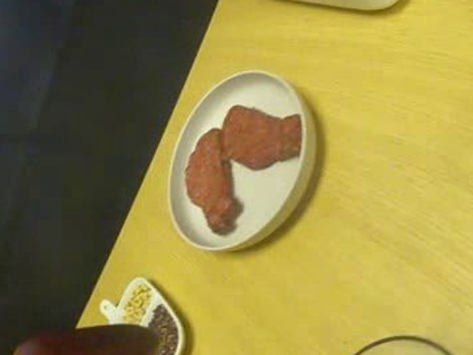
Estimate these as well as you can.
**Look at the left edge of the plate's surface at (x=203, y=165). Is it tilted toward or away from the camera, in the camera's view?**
away

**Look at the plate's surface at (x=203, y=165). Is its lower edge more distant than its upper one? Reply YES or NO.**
NO

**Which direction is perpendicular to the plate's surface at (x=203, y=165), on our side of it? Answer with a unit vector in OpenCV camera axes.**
(-0.68, -0.25, -0.69)

